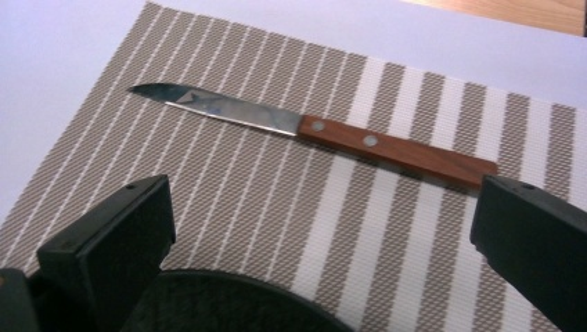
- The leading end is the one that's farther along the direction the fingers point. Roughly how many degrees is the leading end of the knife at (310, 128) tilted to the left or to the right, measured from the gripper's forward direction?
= 72 degrees left
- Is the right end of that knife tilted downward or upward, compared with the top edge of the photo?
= down
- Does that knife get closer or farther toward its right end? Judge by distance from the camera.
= closer
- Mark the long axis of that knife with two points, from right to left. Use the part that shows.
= (495, 176) and (130, 82)
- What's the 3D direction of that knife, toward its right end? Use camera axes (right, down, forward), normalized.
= x=0.93, y=0.27, z=-0.23
